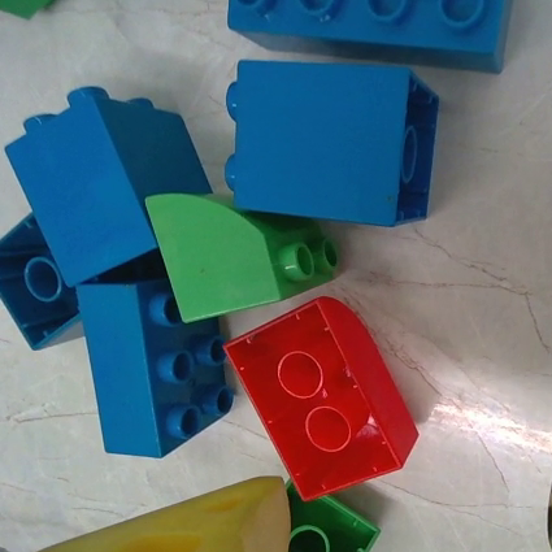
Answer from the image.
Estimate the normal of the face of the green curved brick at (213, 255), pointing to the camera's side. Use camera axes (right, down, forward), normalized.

(-0.48, 0.13, -0.87)

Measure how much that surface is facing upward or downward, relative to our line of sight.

Down by 7°

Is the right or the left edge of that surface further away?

Left

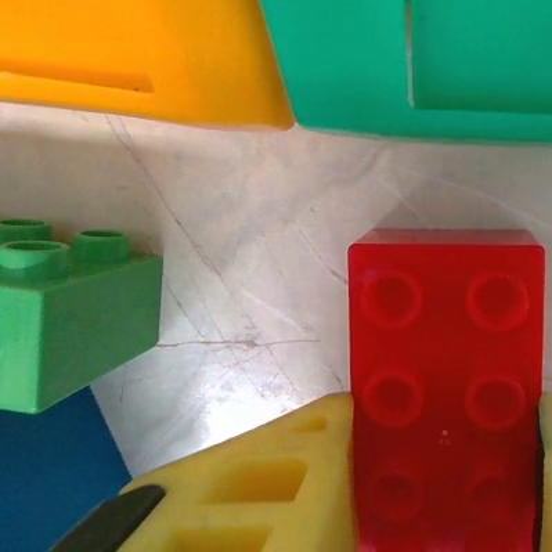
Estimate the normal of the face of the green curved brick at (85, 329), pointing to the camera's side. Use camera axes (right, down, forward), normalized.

(0.93, 0.18, -0.31)

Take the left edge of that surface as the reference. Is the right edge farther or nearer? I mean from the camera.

Farther

